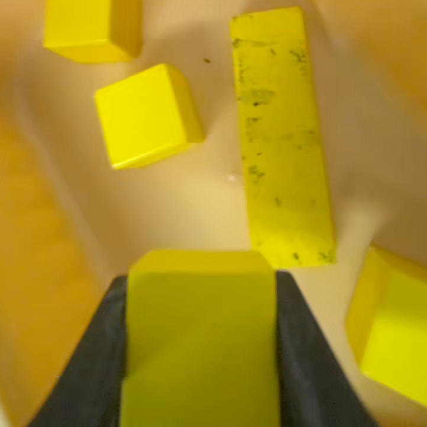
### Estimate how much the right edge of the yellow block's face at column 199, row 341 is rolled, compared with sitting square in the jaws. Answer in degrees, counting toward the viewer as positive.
2

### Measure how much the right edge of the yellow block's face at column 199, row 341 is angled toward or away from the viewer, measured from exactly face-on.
Toward the viewer by 3°.

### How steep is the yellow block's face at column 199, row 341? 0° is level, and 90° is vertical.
10°.

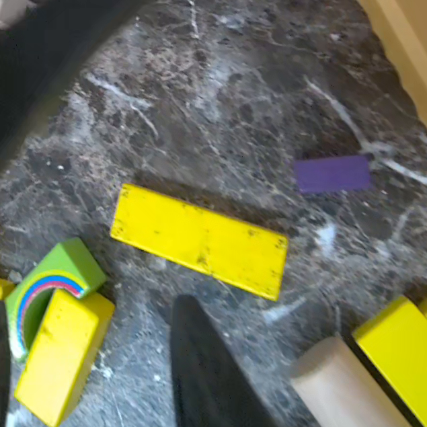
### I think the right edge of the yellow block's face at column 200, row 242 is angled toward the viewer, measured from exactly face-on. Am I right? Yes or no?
Yes.

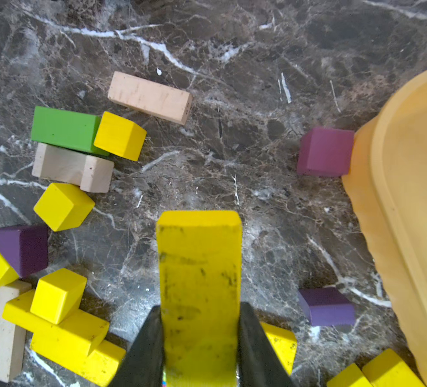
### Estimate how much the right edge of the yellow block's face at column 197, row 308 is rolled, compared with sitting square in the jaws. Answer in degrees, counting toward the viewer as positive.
0

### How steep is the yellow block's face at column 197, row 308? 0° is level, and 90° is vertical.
13°.

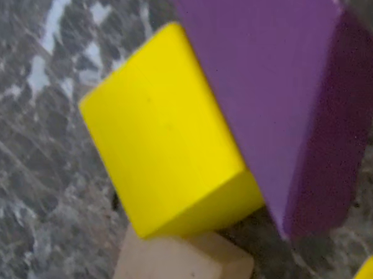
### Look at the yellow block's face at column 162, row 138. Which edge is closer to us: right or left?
The right edge.

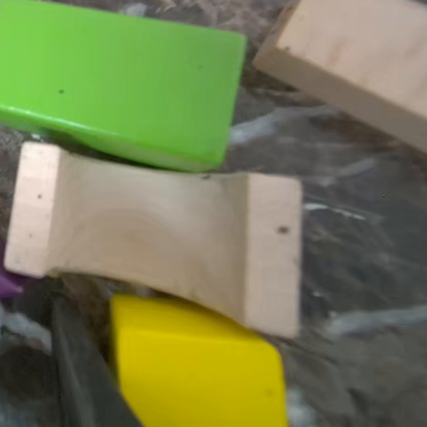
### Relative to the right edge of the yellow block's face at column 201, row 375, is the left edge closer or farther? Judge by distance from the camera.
Closer.

